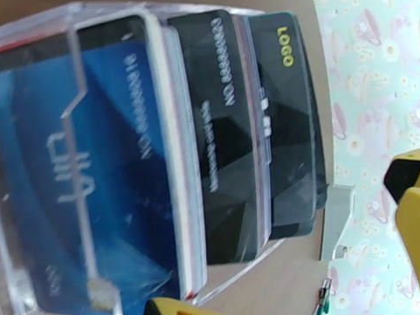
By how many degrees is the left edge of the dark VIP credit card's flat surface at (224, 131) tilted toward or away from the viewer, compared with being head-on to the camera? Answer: 17 degrees toward
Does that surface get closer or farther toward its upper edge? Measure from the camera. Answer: closer
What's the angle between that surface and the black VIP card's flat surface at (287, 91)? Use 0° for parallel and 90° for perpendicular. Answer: 5 degrees
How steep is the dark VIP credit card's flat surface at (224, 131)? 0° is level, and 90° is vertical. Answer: 46 degrees
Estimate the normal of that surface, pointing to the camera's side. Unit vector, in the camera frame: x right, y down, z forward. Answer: x=0.25, y=0.21, z=-0.94
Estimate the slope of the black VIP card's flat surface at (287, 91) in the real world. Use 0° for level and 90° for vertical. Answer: 48 degrees
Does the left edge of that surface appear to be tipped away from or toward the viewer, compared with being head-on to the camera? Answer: toward
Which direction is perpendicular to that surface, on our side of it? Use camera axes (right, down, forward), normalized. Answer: x=0.21, y=0.14, z=-0.97
